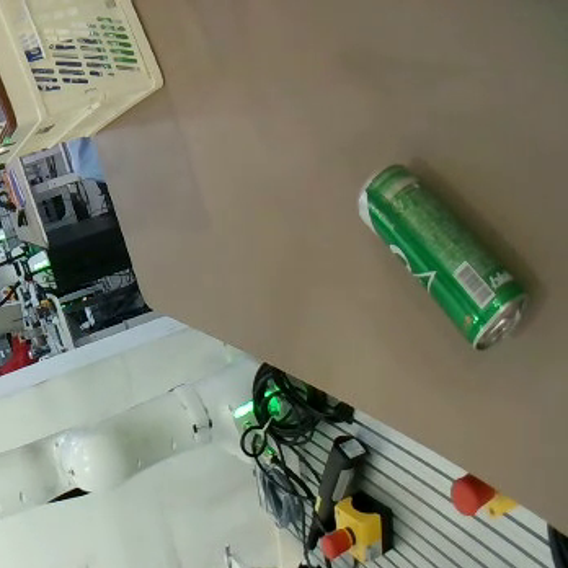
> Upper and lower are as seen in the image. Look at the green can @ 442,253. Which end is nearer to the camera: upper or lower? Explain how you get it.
Ends: lower 508,334; upper 370,178
Axis, upper to lower (right, down, forward): x=0.53, y=0.69, z=-0.49
Result: The lower end.
